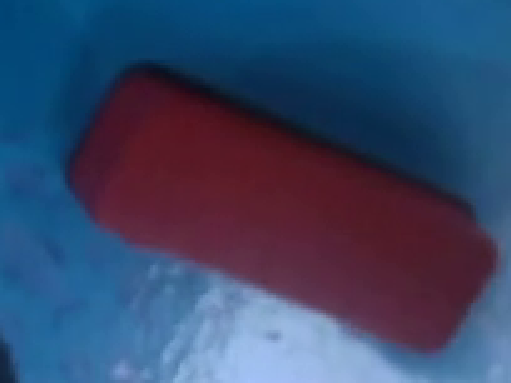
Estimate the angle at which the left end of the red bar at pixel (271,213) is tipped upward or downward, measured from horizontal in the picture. 23° upward
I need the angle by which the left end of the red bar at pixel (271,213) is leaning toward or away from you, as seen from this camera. 20° toward me
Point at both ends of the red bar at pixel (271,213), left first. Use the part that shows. (83,132) and (478,302)
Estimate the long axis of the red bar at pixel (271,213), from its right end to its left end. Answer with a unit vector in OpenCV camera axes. [-0.86, -0.39, -0.32]
